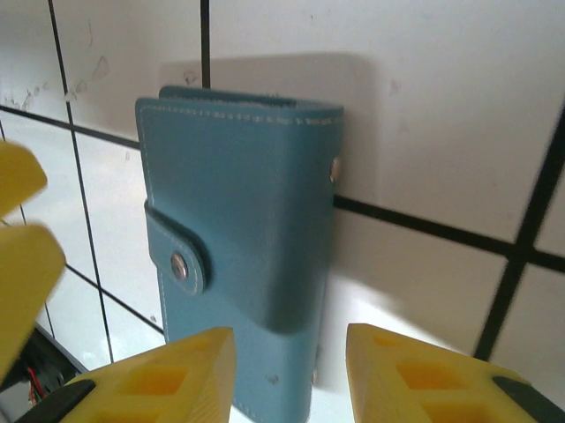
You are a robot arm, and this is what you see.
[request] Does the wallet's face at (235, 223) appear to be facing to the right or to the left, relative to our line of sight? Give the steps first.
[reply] Normal (right, down, forward): (-0.62, 0.27, -0.74)
Result: to the left
